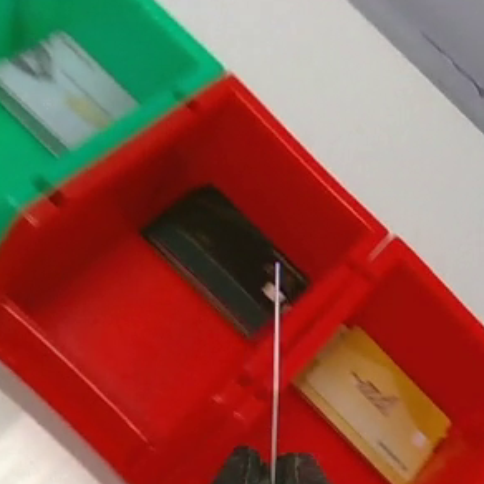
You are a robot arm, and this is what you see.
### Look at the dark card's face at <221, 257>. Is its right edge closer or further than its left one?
Further.

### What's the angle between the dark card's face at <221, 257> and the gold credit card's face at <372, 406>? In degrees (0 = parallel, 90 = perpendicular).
1°.

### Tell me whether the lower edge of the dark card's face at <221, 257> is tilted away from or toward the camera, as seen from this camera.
Toward the camera.

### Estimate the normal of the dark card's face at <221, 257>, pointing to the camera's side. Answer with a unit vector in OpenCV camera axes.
(0.32, -0.42, -0.85)

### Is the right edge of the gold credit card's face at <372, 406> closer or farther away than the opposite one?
Farther away.

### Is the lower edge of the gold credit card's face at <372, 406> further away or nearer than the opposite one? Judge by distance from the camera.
Nearer.

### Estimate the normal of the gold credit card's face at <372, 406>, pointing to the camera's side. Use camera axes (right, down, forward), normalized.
(0.31, -0.43, -0.85)

